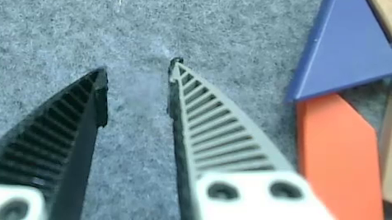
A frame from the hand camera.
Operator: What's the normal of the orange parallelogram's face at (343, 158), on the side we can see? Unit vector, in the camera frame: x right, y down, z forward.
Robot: x=0.06, y=-0.18, z=-0.98
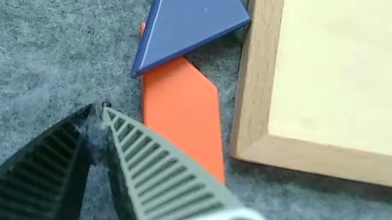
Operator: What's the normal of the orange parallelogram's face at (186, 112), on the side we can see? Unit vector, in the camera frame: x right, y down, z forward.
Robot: x=0.22, y=-0.13, z=-0.97
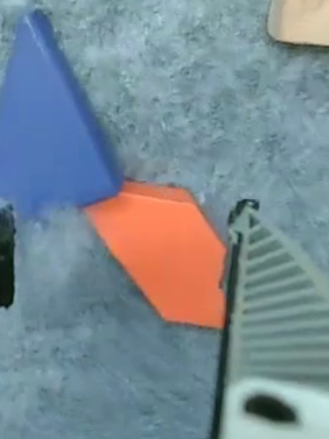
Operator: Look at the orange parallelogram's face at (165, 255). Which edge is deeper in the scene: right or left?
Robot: right
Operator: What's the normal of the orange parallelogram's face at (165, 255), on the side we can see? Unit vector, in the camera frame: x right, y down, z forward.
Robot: x=0.15, y=0.45, z=-0.88
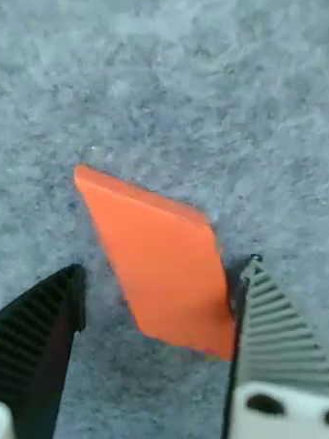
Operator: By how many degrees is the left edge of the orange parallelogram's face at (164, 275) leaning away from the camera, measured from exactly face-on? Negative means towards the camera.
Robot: -6
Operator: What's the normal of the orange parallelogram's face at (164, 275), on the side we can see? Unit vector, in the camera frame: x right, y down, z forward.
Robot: x=0.09, y=0.52, z=-0.85
